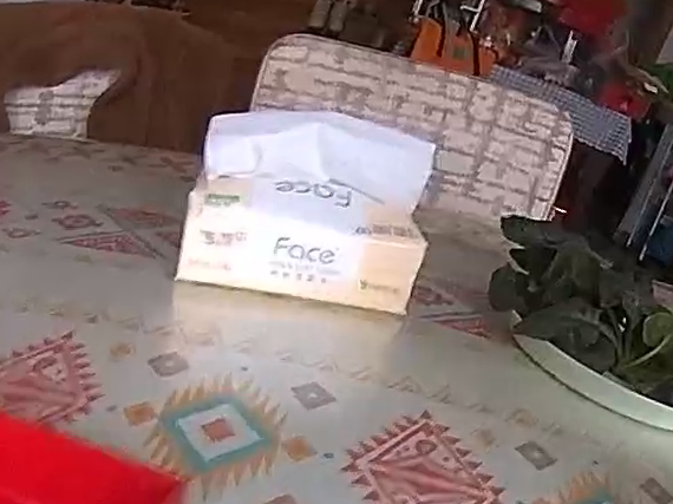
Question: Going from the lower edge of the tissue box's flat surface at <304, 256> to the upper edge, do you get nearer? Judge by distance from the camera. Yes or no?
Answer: yes

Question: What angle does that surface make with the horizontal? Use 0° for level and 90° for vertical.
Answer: 88 deg

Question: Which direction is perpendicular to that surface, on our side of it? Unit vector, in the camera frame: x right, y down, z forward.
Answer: [0.08, 0.34, -0.94]

